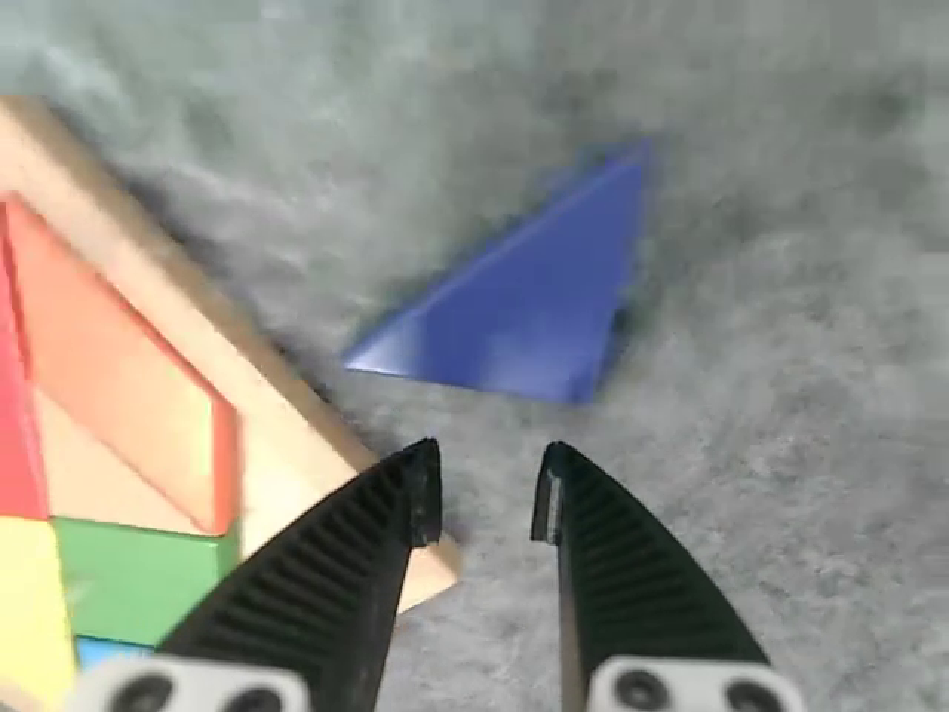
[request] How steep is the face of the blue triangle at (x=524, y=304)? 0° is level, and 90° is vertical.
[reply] 1°.
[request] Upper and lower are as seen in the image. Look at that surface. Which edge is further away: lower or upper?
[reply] The lower edge.
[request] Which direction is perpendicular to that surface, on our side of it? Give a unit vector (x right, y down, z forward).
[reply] [-0.04, 0.46, -0.89]
